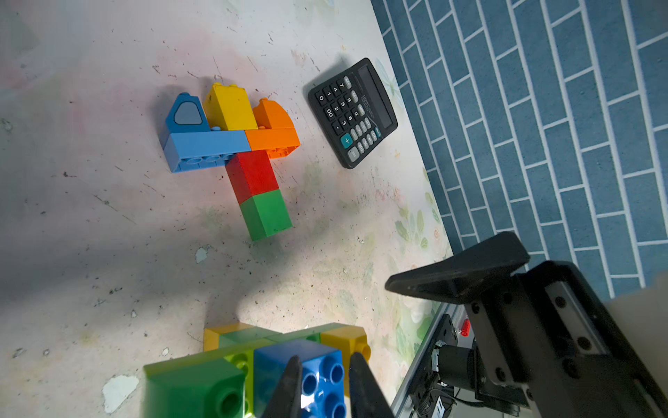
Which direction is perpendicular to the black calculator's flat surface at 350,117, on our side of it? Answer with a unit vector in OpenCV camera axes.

(0.60, -0.14, -0.79)

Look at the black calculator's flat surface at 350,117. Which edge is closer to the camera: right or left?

The left edge

